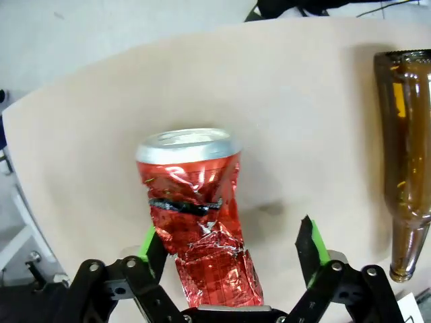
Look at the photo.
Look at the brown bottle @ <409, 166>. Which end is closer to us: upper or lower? the upper end
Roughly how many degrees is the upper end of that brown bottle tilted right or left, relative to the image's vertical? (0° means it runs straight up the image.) left by 3°
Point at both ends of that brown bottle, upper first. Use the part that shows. <390, 51> and <401, 282>
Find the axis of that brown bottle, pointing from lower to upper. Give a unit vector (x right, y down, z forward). x=-0.36, y=-0.90, z=-0.26
